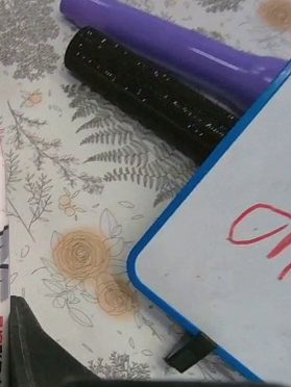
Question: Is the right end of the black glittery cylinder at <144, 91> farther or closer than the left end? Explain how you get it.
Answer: Ends: right <218, 144>; left <71, 40>
Axis, left to right (right, down, forward): [0.76, 0.64, -0.13]
Result: closer

